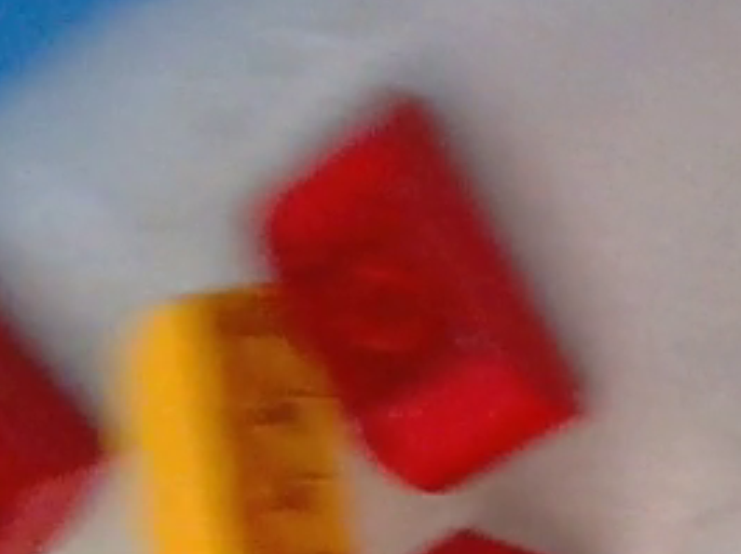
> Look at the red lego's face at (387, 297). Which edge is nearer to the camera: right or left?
Right
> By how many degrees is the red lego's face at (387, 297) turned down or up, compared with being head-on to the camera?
Down by 5°
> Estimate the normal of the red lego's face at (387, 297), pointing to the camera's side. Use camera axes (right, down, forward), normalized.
(-0.59, 0.06, -0.80)
